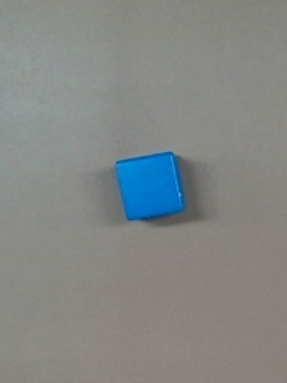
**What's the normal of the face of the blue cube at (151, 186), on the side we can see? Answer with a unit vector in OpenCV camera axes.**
[-0.15, 0.01, -0.99]

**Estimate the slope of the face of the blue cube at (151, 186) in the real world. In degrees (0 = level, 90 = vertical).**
1°

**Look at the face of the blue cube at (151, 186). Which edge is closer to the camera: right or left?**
Right

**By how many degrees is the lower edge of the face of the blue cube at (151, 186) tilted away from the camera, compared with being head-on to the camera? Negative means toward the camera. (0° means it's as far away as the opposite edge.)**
0

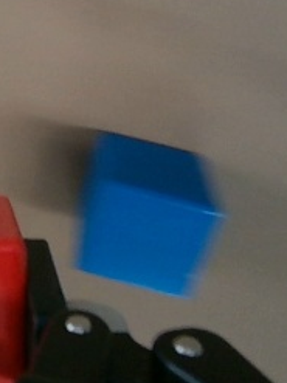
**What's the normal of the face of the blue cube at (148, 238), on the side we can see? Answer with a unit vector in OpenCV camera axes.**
[0.05, 0.51, -0.86]

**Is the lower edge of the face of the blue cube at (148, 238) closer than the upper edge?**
No

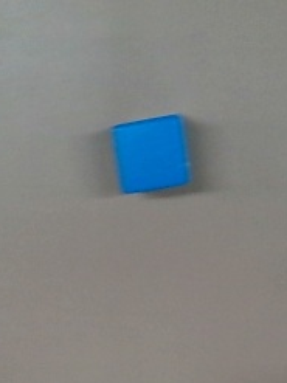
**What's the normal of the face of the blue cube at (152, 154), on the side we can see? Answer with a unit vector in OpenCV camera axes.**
[-0.11, 0.11, -0.99]

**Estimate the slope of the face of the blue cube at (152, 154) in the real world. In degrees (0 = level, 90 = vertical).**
2°

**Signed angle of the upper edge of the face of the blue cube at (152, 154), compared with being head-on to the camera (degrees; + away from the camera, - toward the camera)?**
-3

